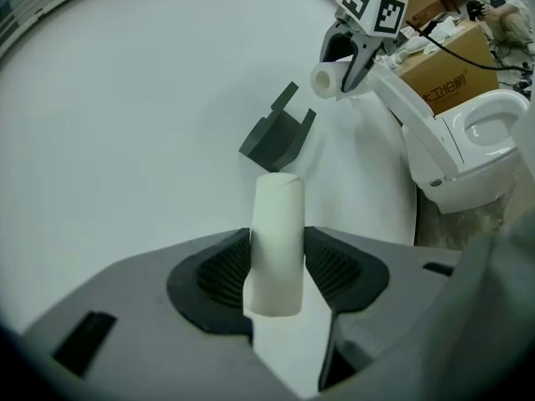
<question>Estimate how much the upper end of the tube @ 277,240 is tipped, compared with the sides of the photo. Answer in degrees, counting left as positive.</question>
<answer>-2</answer>
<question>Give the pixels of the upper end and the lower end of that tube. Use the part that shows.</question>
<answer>279,172 and 274,317</answer>
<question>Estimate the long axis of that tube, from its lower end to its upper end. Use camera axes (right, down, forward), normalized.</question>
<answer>(0.05, -0.98, 0.18)</answer>
